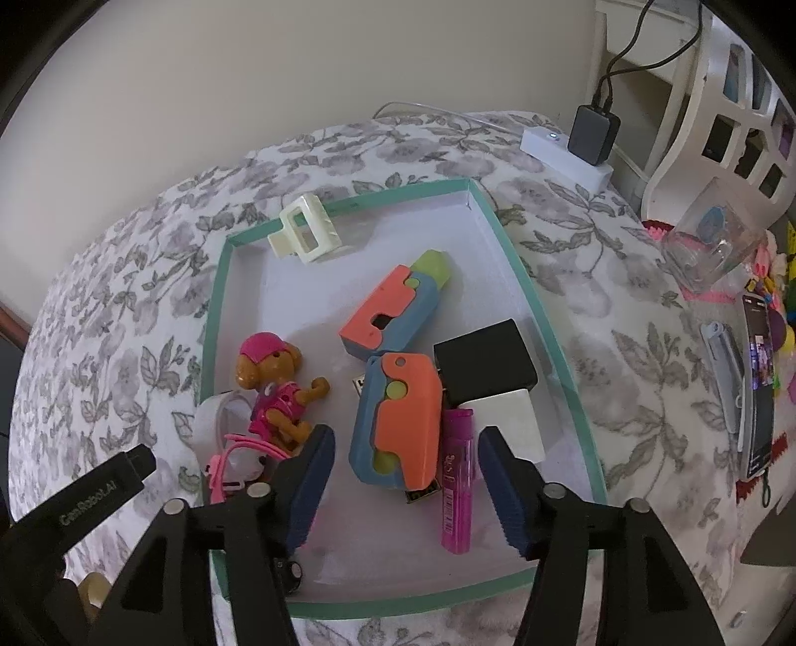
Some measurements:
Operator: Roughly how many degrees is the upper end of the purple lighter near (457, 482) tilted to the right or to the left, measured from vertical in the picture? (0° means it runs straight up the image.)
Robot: To the right by 1 degree
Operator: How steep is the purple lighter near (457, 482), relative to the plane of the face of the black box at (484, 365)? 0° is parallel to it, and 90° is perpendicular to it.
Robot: 16 degrees
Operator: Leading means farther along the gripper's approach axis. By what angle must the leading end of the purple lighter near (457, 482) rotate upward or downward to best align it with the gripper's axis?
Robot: Turn it downward by 67 degrees
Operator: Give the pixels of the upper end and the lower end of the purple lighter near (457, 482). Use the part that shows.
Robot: (457, 409) and (455, 554)
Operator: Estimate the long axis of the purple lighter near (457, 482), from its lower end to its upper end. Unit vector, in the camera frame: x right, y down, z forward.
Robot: x=-0.02, y=-0.97, z=0.23
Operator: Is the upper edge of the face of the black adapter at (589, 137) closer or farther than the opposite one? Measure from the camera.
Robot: Closer
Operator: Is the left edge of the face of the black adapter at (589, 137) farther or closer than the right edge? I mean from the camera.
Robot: Farther
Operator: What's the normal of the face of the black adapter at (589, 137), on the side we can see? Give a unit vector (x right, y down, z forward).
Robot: x=-0.71, y=0.64, z=-0.28
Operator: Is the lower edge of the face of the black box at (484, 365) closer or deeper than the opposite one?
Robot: Closer
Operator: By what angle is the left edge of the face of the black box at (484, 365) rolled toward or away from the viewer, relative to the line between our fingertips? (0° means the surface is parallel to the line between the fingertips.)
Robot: Away from the viewer by 11 degrees
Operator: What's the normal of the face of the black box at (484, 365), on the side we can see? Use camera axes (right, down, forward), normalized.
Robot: x=-0.20, y=-0.48, z=-0.85
